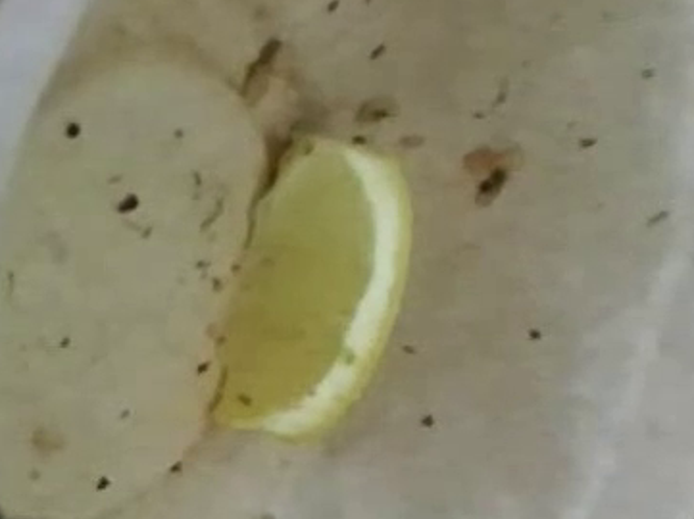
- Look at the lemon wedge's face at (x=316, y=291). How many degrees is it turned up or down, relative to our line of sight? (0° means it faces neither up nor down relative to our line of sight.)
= down by 8 degrees
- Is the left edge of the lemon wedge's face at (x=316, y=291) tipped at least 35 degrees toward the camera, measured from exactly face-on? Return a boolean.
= false
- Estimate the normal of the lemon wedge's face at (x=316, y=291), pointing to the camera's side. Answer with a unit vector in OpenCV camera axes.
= [-0.22, 0.12, -0.97]
